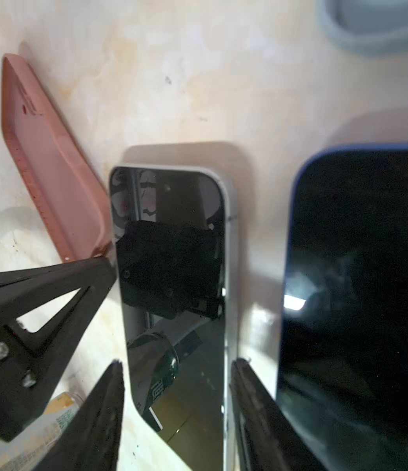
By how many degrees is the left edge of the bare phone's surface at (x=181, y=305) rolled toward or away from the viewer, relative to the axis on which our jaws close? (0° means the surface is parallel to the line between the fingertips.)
39° away from the viewer
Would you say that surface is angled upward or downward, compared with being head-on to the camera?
Downward
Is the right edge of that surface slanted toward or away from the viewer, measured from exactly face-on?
Toward the viewer
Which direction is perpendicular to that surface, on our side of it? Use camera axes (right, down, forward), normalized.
[-0.55, 0.24, -0.80]
